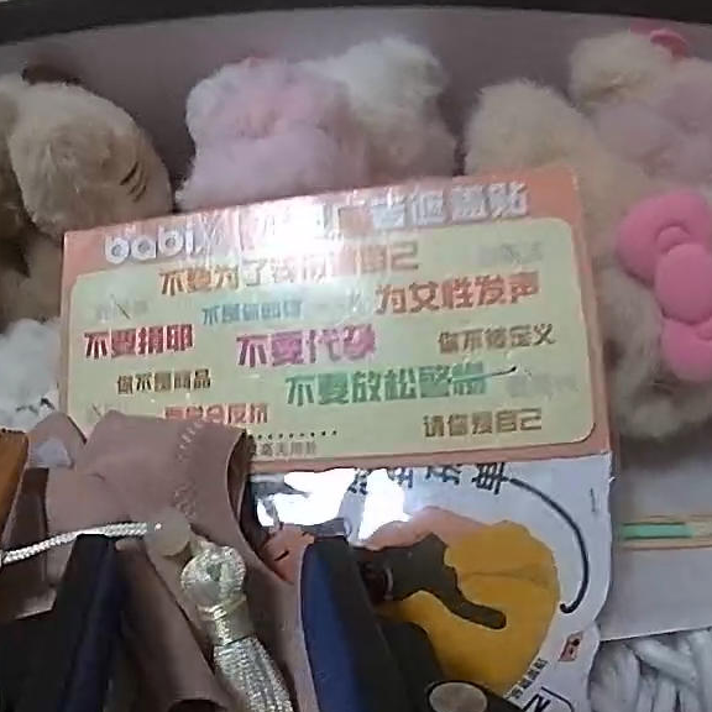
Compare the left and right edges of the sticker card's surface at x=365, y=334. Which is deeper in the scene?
The left edge.
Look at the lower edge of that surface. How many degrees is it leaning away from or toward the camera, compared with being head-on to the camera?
13° toward the camera.
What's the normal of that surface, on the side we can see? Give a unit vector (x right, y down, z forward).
(-0.17, -0.20, -0.96)
